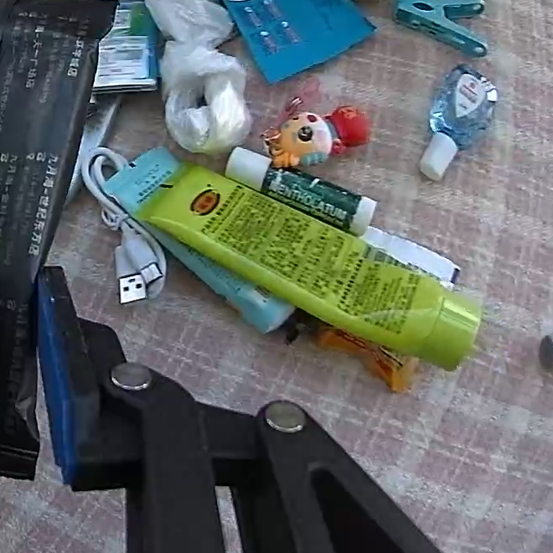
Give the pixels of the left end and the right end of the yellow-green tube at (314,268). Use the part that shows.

(156,177) and (464,361)

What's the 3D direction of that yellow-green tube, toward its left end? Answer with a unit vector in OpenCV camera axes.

[-0.84, -0.51, 0.19]

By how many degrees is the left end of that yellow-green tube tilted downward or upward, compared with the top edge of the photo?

31° up

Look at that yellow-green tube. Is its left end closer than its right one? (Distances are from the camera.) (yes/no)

no

